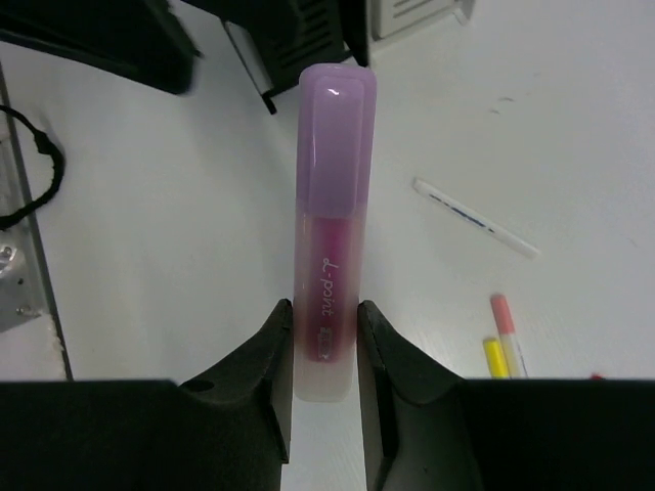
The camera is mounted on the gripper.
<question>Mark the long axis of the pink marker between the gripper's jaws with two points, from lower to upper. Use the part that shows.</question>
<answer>(321, 400) and (338, 64)</answer>
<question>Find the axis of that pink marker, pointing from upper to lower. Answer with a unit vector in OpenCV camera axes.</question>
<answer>(-0.05, 0.94, 0.34)</answer>
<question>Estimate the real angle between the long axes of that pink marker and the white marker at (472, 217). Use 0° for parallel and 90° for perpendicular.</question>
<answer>67 deg</answer>
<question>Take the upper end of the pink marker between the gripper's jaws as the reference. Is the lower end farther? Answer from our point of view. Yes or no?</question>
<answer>yes</answer>
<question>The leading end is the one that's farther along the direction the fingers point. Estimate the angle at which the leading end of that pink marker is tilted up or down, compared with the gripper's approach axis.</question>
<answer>up by 61 deg</answer>
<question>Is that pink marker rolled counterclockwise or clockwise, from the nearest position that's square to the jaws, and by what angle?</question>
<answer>clockwise by 4 deg</answer>
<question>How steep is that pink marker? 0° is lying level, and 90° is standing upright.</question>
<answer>30 deg</answer>
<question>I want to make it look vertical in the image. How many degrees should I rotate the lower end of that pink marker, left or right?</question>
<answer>turn it right by 3 deg</answer>
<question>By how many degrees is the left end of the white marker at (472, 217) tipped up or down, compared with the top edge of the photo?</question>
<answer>up by 31 deg</answer>
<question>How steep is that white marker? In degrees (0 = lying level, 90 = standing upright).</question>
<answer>0 deg</answer>
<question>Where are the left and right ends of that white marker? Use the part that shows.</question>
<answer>(412, 182) and (537, 255)</answer>
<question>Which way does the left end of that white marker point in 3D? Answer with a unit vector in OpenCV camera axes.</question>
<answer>(-0.82, -0.53, 0.21)</answer>
